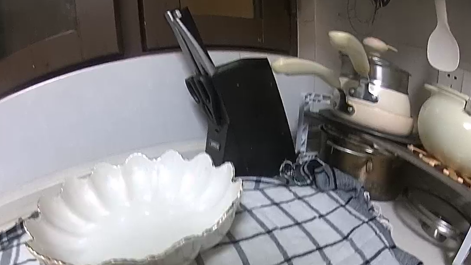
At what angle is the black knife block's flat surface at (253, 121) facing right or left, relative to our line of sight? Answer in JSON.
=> {"direction": "right", "degrees": 29}
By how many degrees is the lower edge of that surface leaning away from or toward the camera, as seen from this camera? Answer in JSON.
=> {"direction": "away", "degrees": 11}
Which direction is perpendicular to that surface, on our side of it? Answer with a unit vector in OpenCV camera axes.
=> [0.42, 0.21, -0.88]
